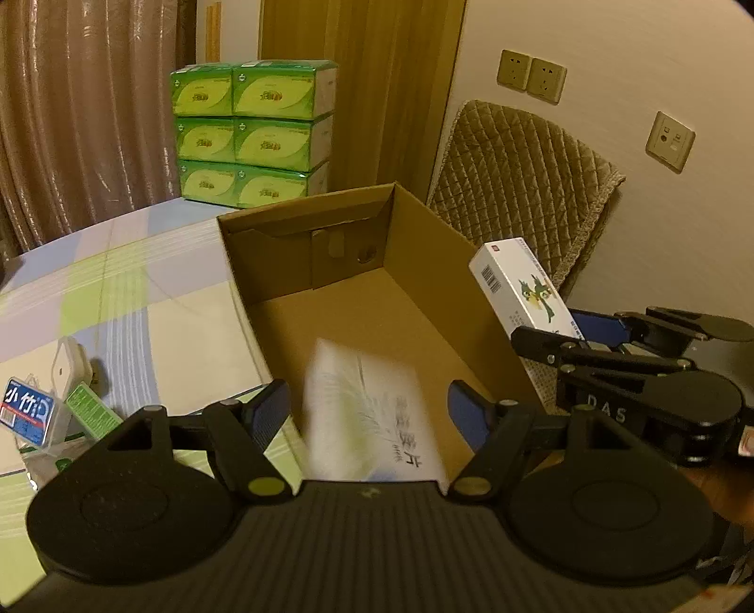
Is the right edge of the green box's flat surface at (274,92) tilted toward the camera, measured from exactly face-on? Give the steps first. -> Normal (right, down, forward): (-0.21, 0.62, -0.75)
Result: yes
